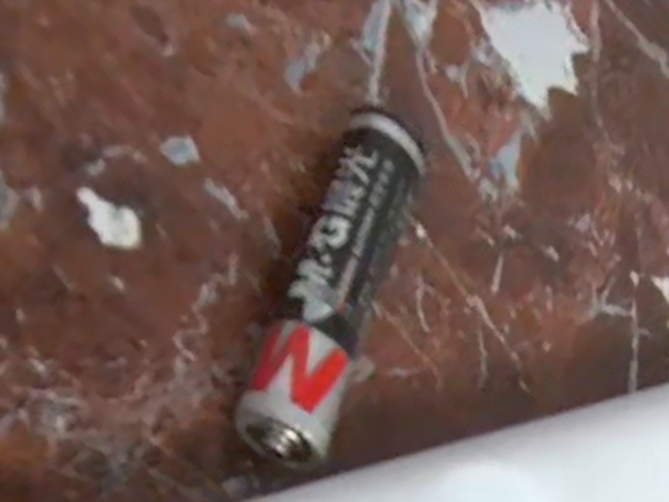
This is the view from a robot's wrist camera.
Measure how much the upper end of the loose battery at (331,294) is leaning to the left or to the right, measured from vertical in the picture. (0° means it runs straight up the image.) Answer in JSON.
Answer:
{"direction": "right", "degrees": 19}
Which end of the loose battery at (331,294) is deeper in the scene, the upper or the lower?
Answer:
upper
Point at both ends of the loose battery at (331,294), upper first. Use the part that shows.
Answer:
(391,115) and (274,460)
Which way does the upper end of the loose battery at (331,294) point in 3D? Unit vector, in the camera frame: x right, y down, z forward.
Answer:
[0.34, -0.76, 0.56]
